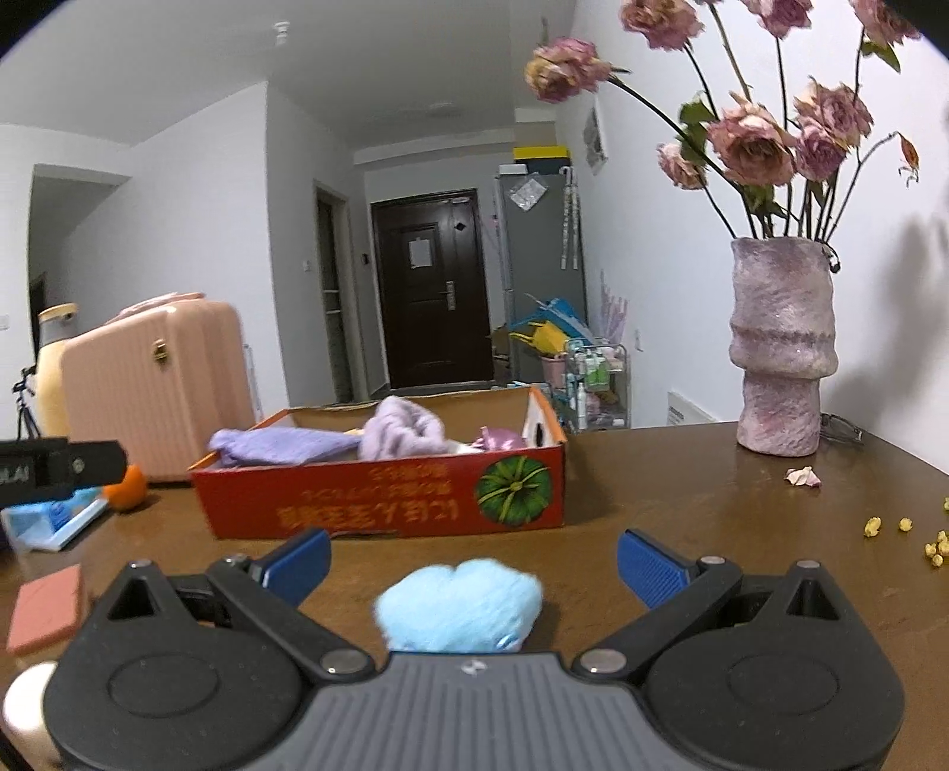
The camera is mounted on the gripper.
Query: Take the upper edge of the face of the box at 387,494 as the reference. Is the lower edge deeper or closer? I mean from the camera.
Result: Deeper.
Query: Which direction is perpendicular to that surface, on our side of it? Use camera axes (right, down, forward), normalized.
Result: (-0.02, 0.24, -0.97)
